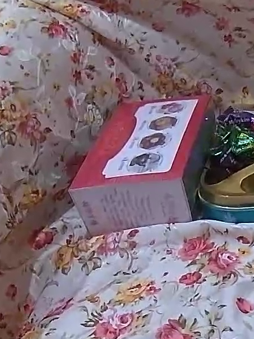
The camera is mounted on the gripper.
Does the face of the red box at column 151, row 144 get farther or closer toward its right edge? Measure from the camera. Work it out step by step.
Normal (right, down, forward): (-0.27, -0.79, -0.55)
Result: closer
